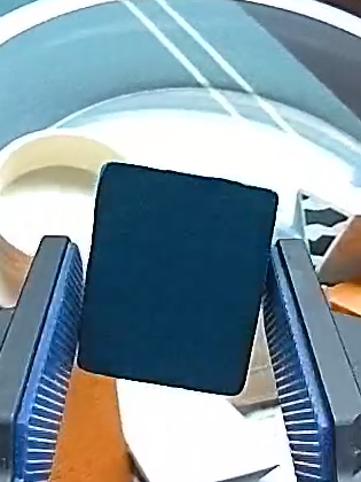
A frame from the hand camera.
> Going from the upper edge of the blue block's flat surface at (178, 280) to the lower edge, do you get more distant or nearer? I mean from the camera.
More distant
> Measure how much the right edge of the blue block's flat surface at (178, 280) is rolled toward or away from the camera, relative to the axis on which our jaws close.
5 degrees toward
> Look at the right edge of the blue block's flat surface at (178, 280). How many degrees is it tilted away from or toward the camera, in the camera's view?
3 degrees toward
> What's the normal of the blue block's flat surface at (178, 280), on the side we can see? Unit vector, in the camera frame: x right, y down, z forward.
x=-0.05, y=0.29, z=-0.96
